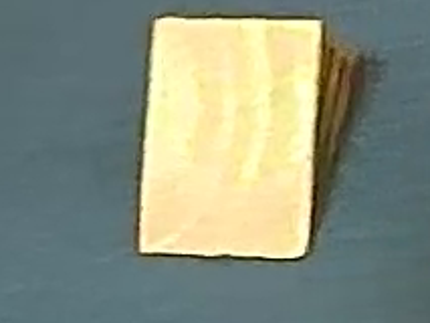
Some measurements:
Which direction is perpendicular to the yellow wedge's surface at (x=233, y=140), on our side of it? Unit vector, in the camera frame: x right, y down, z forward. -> x=-0.23, y=-0.08, z=-0.97
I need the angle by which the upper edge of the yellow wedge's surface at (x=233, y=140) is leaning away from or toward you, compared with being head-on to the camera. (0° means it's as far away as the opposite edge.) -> 6 deg away
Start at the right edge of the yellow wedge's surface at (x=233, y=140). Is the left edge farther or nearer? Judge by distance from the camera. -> Farther
